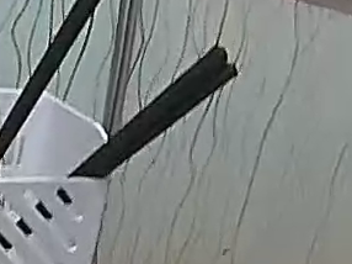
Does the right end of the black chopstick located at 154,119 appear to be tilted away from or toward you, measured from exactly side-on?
toward me
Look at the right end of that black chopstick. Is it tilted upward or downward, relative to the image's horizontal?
upward
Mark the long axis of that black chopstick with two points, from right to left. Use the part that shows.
230,56 and 78,183
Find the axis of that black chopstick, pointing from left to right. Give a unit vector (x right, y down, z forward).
x=0.75, y=-0.61, z=-0.25
